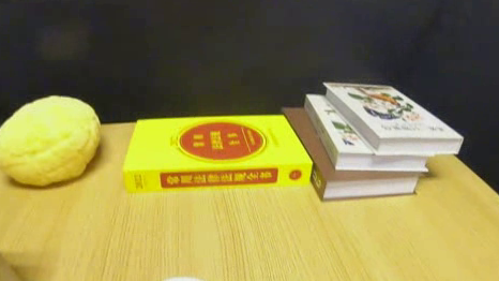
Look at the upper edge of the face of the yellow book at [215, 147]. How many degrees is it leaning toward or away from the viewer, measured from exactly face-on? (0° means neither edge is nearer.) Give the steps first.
Normal (right, down, forward): (0.05, -0.88, -0.47)
Result: 61 degrees away
